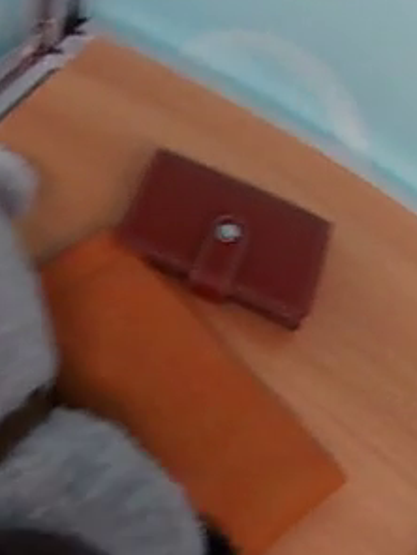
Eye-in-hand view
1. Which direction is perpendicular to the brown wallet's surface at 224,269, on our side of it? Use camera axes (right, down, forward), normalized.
[0.22, -0.53, -0.82]
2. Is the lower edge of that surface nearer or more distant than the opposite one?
nearer
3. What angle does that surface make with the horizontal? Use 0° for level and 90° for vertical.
5°
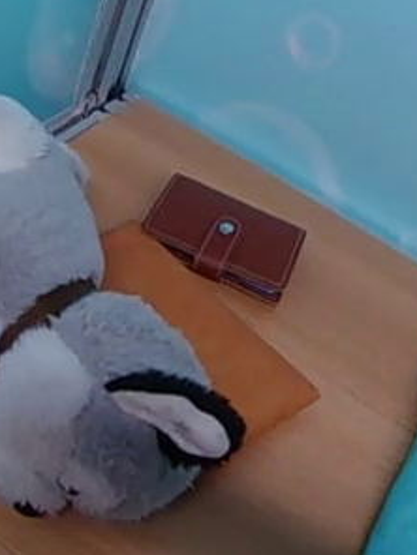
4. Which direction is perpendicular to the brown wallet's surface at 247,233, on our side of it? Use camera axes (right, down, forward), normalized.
[0.24, -0.66, -0.71]
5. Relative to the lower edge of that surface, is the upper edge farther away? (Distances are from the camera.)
yes
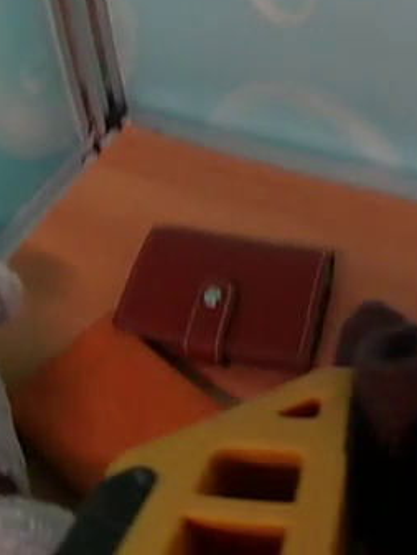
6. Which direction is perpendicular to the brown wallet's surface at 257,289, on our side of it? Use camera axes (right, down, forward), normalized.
[-0.21, -0.58, -0.79]
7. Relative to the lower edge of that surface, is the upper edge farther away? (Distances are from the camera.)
yes
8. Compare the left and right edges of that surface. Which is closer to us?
the right edge
